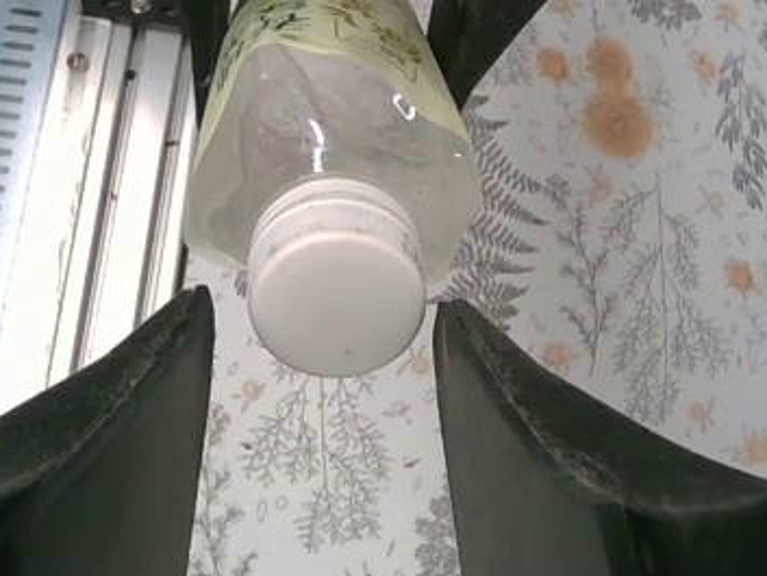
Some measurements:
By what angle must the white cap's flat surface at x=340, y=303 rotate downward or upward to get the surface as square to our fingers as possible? turn it 25° downward
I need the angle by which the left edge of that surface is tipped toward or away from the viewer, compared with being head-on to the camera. 2° toward the viewer
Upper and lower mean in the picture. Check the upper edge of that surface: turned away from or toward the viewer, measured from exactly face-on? toward the viewer
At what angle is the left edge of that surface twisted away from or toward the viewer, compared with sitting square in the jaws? 2° toward the viewer
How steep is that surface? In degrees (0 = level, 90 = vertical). 40°
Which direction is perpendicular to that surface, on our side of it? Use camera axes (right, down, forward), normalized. (0.07, 0.50, -0.86)
